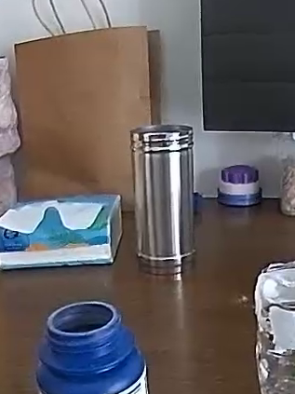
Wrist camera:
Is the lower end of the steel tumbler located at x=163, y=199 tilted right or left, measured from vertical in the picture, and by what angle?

1° right

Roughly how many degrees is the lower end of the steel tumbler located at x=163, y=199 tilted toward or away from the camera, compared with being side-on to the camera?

15° away

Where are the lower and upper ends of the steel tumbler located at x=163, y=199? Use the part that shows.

x=165, y=274 and x=162, y=125

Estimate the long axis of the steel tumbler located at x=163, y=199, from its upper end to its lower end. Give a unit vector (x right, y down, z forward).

[0.03, 0.97, 0.26]

